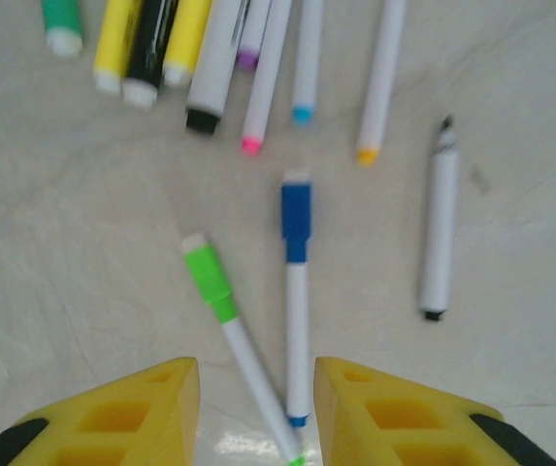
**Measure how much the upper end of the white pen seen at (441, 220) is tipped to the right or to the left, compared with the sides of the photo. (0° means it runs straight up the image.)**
To the right by 5°

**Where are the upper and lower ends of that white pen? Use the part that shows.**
(450, 115) and (431, 321)

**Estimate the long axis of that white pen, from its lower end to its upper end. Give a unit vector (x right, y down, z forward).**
[0.10, -0.99, 0.02]

